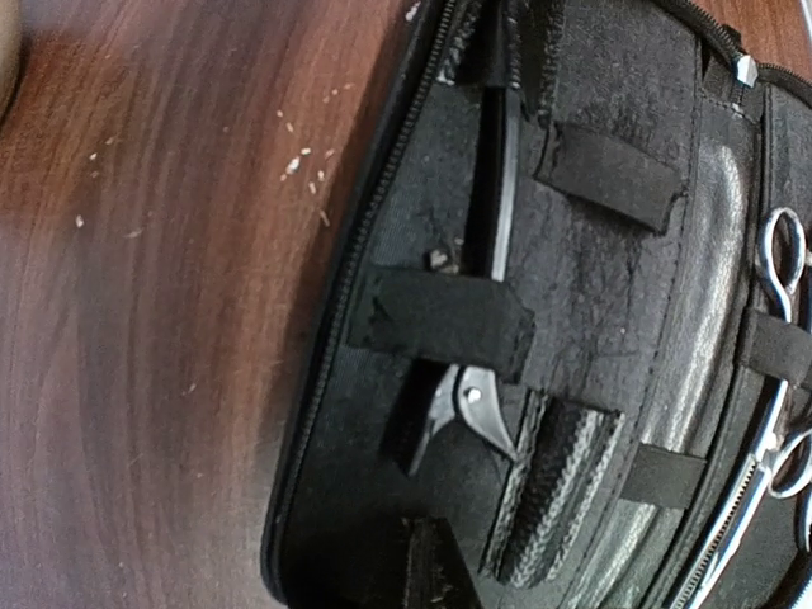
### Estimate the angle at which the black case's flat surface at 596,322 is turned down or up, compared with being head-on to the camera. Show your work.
Normal (right, down, forward): [0.08, -0.01, -1.00]
Result: 2 deg down.

